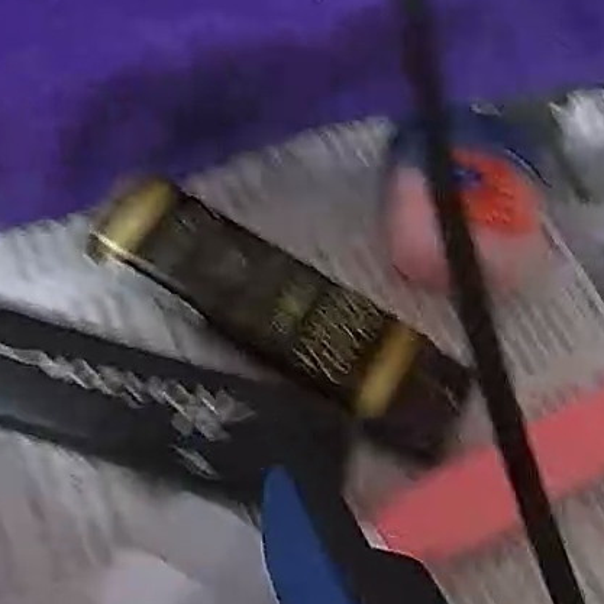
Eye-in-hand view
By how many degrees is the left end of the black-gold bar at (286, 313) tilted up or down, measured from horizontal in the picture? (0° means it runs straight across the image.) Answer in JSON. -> {"direction": "up", "degrees": 33}
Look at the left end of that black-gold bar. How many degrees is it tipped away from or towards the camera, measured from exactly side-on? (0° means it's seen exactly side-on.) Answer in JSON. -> {"direction": "away", "degrees": 3}
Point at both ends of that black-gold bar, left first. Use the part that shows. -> (110, 198) and (460, 429)
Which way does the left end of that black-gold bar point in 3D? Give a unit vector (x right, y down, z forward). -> x=-0.84, y=-0.55, z=0.04
